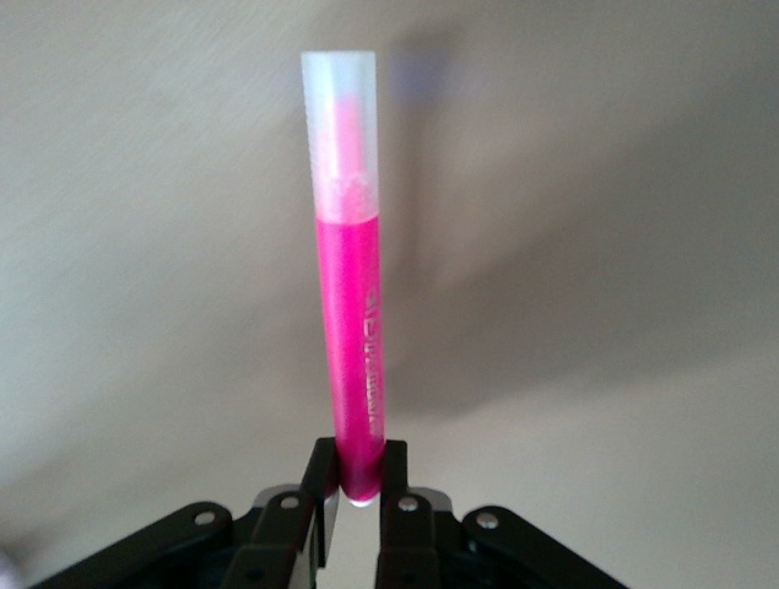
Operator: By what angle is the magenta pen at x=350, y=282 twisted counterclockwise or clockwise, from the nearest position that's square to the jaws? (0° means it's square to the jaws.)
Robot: 0°
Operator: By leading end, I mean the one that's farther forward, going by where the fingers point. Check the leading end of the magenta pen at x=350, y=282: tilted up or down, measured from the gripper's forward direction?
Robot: down
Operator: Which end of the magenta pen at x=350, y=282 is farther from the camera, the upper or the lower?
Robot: the lower end
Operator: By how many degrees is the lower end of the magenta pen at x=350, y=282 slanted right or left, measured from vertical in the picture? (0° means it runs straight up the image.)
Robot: 3° right
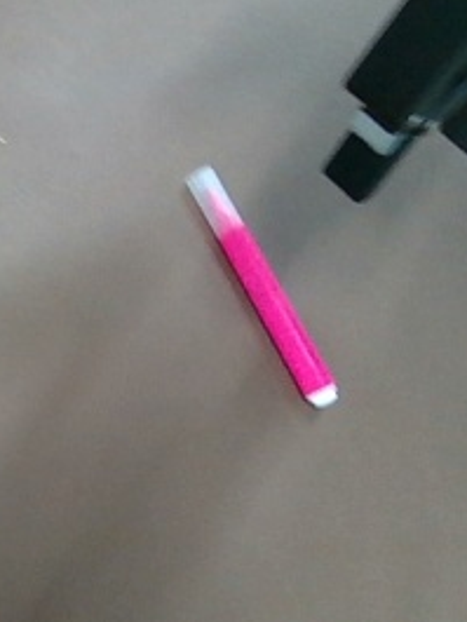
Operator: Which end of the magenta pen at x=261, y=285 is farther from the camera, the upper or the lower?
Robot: the upper end
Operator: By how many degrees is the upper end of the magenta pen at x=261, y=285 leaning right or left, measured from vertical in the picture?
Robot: 29° left
